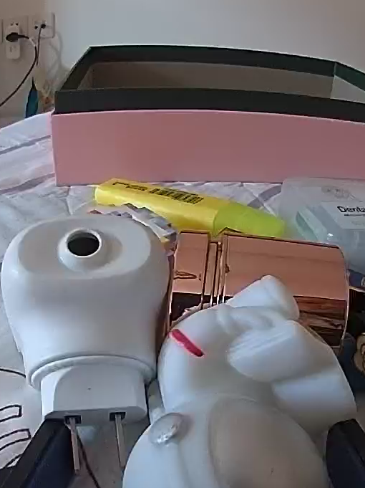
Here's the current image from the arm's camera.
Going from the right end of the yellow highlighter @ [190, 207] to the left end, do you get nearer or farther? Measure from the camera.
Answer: Farther.
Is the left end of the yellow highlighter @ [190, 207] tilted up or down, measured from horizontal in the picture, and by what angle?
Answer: 14° up.
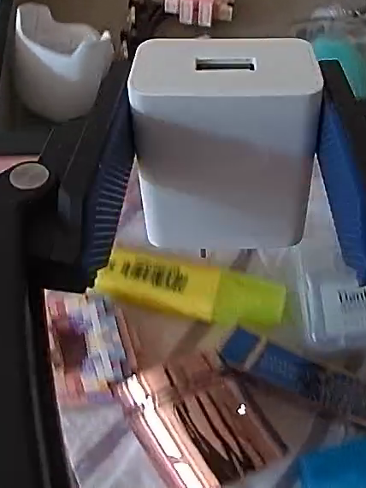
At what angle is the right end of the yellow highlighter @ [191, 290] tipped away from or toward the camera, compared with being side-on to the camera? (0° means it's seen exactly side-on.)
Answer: 7° toward.
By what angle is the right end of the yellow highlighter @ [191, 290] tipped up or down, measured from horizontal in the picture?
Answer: 13° down.
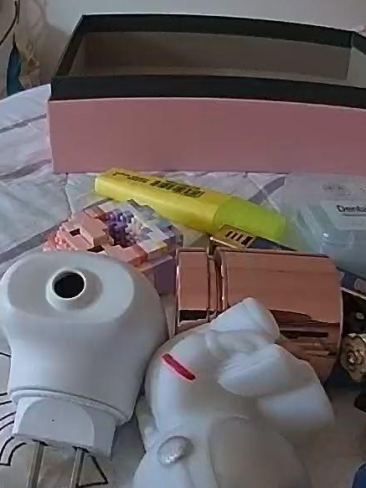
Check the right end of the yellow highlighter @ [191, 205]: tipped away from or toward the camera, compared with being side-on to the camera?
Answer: Toward.
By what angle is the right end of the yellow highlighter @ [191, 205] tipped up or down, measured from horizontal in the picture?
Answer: 18° down.
